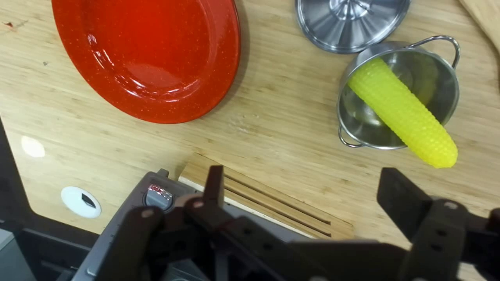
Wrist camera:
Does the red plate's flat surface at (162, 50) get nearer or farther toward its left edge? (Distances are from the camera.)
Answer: Farther
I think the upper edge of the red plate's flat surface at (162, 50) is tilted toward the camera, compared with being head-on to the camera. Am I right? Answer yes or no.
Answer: Yes
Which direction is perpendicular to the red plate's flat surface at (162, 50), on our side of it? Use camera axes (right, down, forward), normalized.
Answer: [-0.24, 0.51, -0.82]
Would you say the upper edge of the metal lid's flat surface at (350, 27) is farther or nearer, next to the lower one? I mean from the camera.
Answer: Nearer
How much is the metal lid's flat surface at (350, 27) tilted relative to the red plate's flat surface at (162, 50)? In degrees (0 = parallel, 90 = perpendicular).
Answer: 2°
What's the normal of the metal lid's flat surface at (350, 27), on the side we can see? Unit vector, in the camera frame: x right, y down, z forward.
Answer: [-0.24, 0.49, -0.84]
